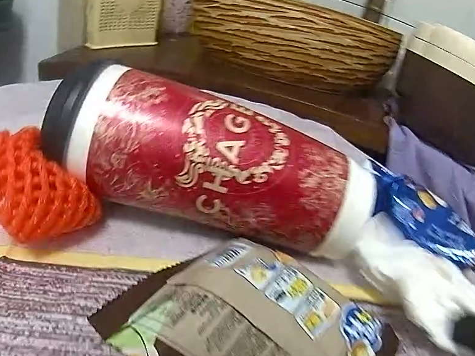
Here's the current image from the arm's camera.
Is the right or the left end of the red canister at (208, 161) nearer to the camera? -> left
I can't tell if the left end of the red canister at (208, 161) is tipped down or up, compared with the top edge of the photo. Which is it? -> up
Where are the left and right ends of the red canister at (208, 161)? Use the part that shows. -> (46, 112) and (364, 228)
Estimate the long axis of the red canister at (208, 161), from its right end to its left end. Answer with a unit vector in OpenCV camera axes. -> [-0.89, -0.35, -0.30]
